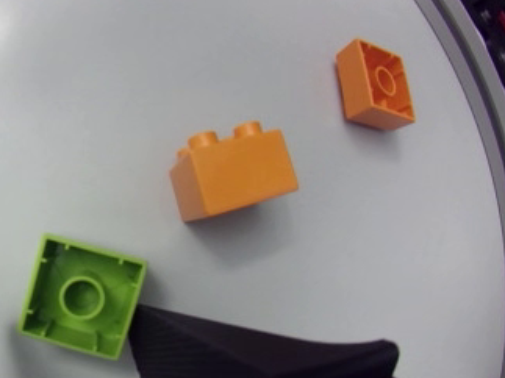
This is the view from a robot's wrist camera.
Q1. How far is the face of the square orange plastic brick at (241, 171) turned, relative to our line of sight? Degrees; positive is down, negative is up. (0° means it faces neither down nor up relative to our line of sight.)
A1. -12

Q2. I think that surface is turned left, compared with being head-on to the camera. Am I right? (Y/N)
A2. N

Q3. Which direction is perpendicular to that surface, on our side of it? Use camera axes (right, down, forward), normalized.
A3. x=0.41, y=-0.14, z=-0.90

